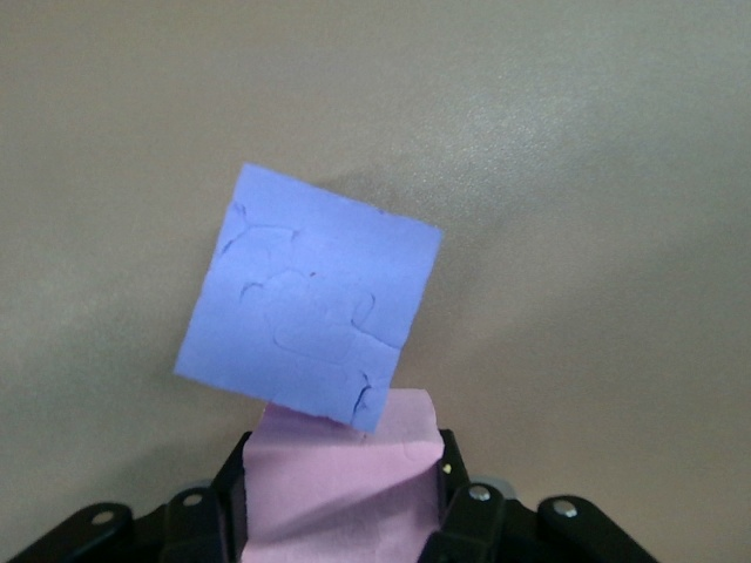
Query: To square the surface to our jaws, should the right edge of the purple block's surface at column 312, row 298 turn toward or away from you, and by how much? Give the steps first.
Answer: Normal (right, down, forward): [0.07, 0.07, -1.00]
Line between the fingertips: [1.00, -0.01, 0.00]
Result: Turn it 4° toward me.
